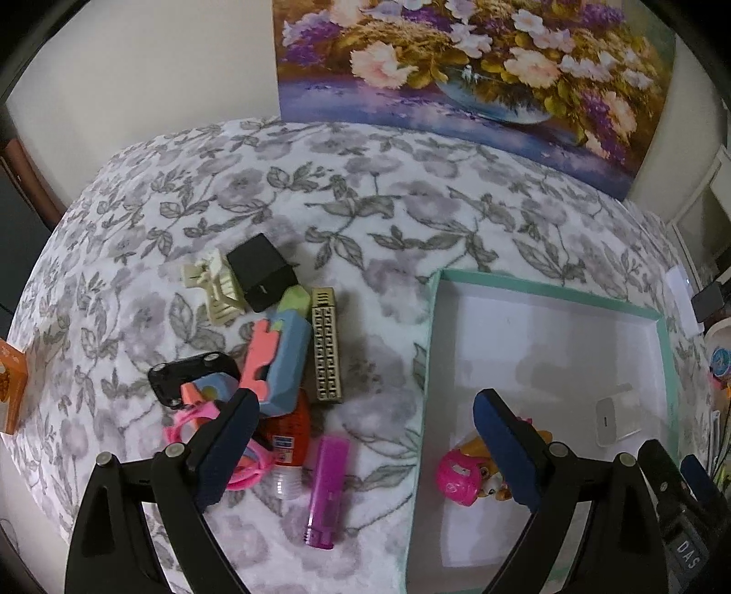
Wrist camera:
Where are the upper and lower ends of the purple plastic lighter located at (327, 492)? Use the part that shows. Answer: (335, 435) and (318, 548)
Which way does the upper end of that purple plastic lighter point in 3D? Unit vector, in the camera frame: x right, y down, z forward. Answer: x=0.13, y=-0.86, z=0.49
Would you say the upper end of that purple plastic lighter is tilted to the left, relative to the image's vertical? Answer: No
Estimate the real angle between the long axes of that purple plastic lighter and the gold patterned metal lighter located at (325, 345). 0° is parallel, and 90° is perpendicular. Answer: 15 deg
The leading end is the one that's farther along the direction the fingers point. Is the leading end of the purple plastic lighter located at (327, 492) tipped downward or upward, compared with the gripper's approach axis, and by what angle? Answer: 49 deg up
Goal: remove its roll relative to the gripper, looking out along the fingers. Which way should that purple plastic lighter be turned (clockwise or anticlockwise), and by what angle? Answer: Turn it 10 deg anticlockwise
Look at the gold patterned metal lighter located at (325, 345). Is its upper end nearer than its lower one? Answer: No
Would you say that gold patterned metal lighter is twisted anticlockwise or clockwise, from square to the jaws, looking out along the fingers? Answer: Anticlockwise
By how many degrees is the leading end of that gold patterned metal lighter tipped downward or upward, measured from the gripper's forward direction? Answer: 49 deg up
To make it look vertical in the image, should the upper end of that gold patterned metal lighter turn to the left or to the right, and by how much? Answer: Turn it 5 deg right
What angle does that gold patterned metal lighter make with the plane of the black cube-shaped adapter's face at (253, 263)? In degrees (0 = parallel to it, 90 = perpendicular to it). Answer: 3 deg
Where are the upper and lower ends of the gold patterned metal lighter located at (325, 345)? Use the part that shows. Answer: (321, 287) and (331, 403)
